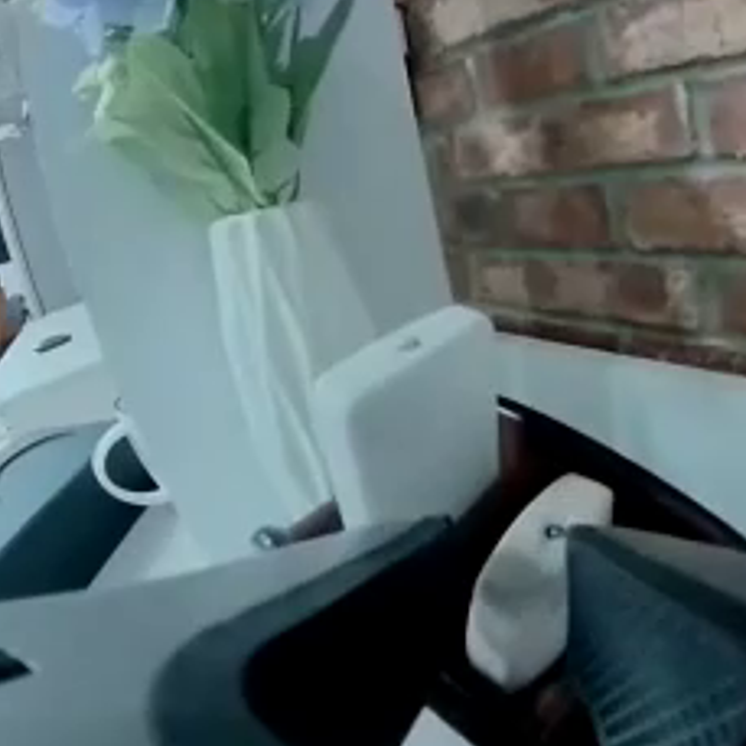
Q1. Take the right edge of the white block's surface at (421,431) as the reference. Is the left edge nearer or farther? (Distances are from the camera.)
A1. nearer

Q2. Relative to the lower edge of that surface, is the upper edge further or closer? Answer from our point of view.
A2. closer

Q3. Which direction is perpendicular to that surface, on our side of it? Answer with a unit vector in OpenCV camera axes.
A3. x=0.61, y=0.27, z=-0.75

